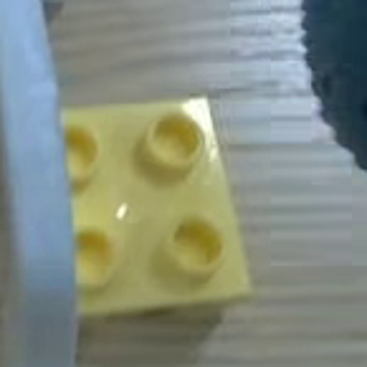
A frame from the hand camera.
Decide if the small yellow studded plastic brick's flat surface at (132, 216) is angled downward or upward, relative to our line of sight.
Up
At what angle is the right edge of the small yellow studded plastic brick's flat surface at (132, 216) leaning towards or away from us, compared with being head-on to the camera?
Away by 3 degrees
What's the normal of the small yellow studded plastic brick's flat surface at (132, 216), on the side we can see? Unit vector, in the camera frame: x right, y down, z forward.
[0.09, -0.20, -0.98]
